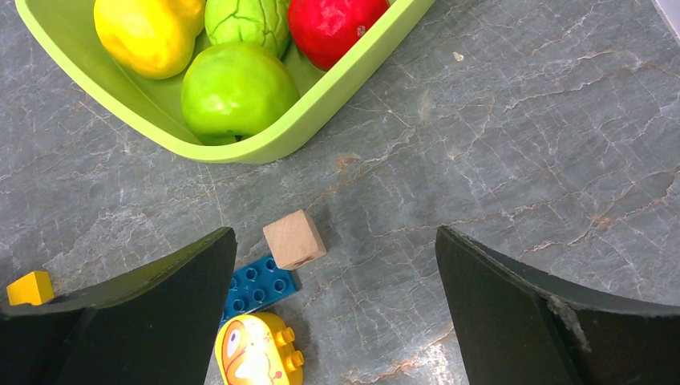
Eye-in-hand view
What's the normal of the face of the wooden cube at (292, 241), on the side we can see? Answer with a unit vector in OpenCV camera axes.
[-0.13, -0.22, -0.97]
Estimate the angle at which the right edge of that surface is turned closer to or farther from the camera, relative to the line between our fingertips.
closer to the camera by 8°
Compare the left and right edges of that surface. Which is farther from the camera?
the left edge
